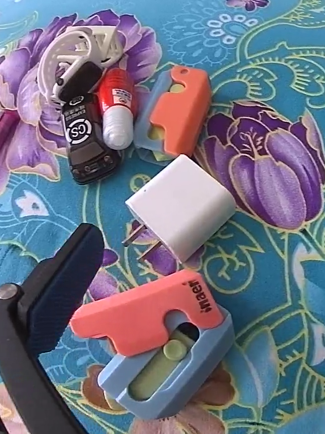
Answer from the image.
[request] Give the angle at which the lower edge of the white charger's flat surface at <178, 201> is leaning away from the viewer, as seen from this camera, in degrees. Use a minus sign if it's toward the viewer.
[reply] -25
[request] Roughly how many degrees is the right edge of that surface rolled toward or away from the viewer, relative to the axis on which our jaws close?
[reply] 0°
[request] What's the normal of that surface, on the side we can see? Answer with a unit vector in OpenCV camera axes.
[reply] (-0.17, -0.37, -0.91)
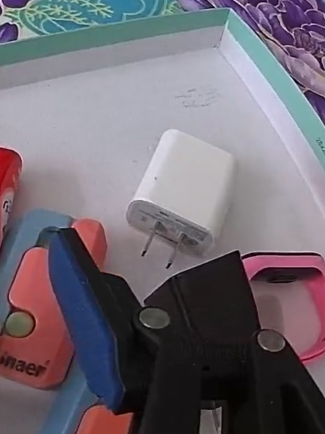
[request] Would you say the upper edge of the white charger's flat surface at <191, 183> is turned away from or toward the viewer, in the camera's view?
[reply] Away
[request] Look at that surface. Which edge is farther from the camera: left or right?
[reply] Right
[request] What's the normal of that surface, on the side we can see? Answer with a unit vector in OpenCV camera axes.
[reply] (0.26, -0.42, -0.87)
